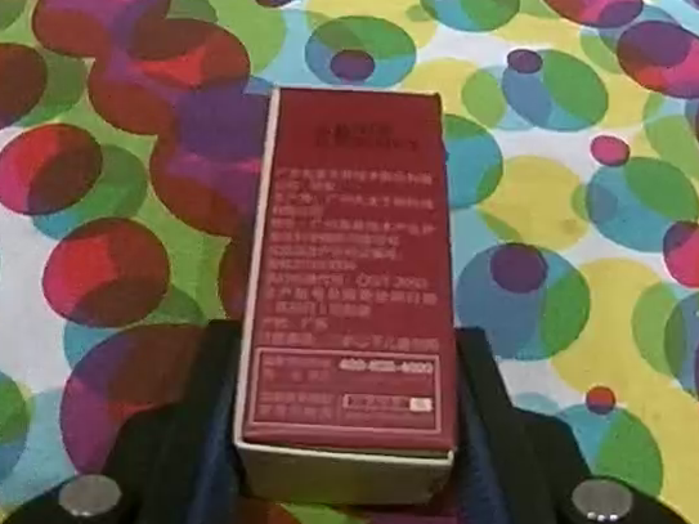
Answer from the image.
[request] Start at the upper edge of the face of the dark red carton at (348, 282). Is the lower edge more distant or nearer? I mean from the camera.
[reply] Nearer
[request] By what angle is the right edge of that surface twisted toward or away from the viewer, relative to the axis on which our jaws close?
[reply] 0 deg
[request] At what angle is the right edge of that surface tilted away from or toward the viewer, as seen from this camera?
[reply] 1 deg away from the viewer
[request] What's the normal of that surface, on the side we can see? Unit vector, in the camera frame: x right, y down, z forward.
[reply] x=0.02, y=-0.51, z=-0.86
